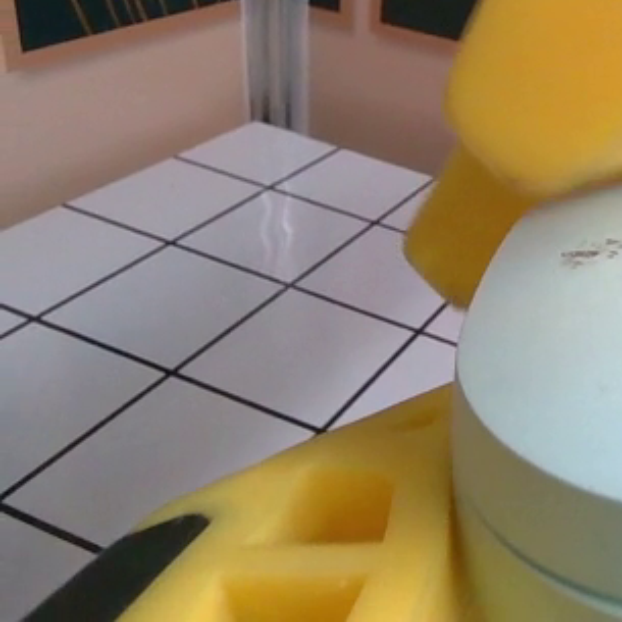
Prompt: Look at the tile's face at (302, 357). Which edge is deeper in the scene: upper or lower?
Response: The upper edge

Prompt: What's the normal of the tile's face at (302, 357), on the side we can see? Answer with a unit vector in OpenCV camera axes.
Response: (-0.03, -0.81, -0.59)

